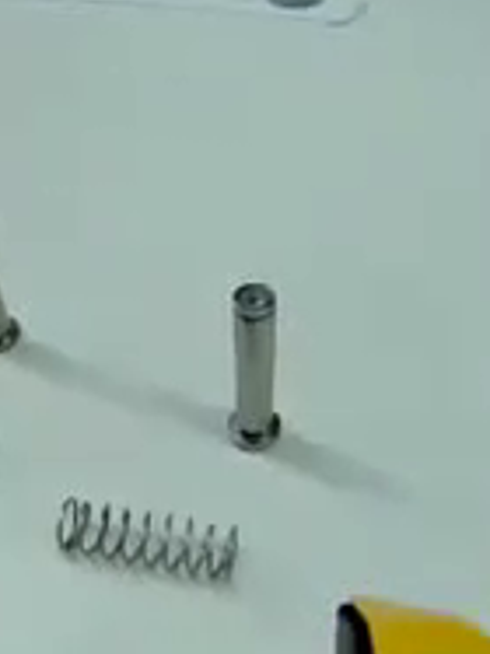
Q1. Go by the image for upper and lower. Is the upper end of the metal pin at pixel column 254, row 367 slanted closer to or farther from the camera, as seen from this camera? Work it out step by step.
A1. Ends: upper column 254, row 284; lower column 253, row 449
Axis, lower to upper (right, down, forward): (-0.02, -0.69, -0.72)
Result: Closer to the camera

